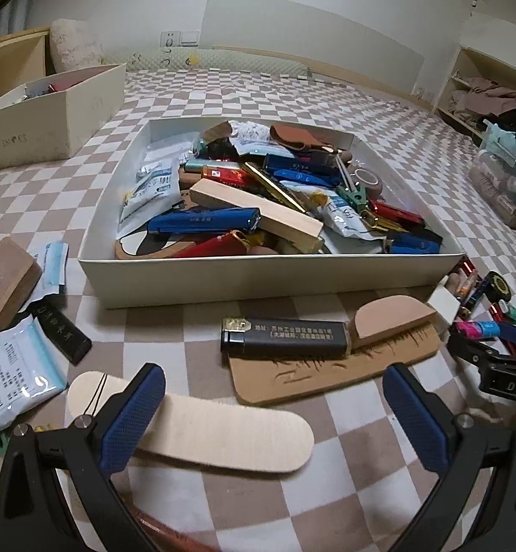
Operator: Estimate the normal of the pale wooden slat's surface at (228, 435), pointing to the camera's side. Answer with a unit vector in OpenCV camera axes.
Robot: (0.17, -0.65, -0.74)
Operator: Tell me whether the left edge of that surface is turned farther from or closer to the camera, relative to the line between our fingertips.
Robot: closer
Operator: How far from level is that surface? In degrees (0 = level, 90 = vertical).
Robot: 4°
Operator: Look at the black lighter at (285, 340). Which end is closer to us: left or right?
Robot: left
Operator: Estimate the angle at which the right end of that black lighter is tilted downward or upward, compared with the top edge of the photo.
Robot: 0°
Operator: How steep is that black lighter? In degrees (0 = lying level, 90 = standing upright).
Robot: 0°
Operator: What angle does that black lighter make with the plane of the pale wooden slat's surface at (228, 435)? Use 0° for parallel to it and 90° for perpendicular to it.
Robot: 3°
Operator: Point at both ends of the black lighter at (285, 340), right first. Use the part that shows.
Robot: (350, 339) and (220, 338)
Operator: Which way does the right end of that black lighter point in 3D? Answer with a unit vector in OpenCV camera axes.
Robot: (0.99, 0.05, 0.11)
